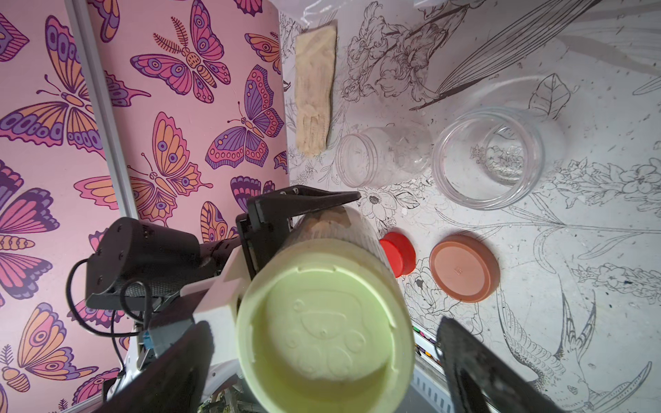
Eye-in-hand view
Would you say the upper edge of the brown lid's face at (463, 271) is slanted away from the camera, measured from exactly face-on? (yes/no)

no

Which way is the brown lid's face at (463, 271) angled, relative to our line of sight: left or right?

left

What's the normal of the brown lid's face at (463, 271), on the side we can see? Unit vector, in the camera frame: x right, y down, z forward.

x=-0.78, y=0.20, z=-0.59

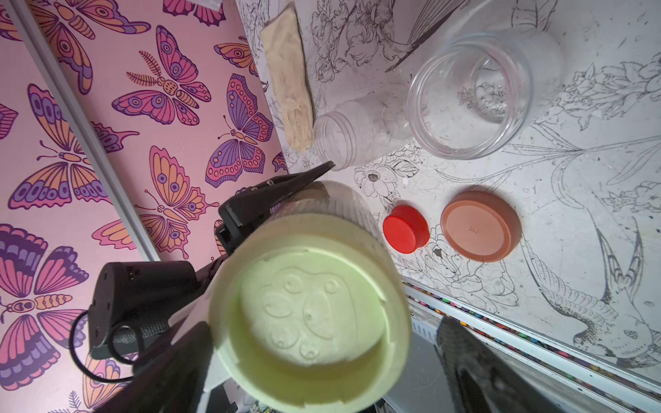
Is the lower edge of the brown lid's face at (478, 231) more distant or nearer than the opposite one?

more distant

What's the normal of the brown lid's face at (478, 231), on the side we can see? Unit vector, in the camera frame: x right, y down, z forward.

x=-0.76, y=0.40, z=-0.51

